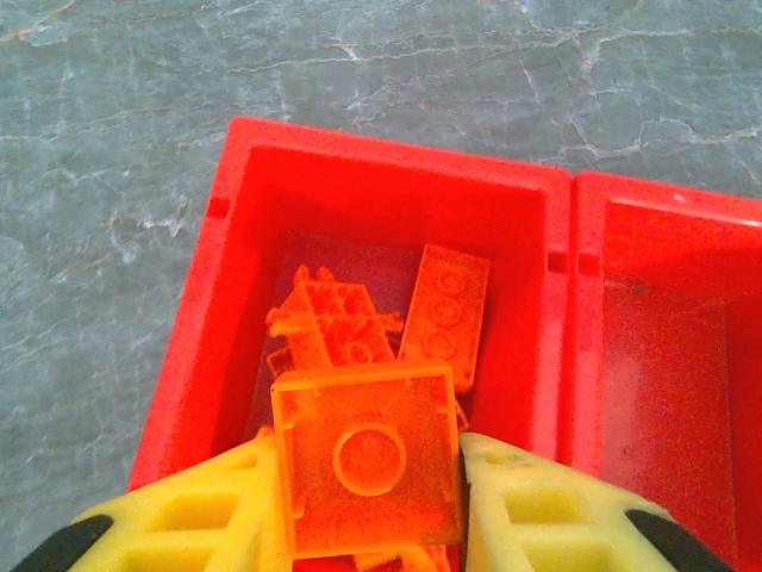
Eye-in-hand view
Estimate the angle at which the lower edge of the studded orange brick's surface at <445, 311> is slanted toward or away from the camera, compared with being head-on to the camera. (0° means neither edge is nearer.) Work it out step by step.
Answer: Normal (right, down, forward): x=-0.01, y=-0.17, z=-0.99
Result: toward the camera by 7°
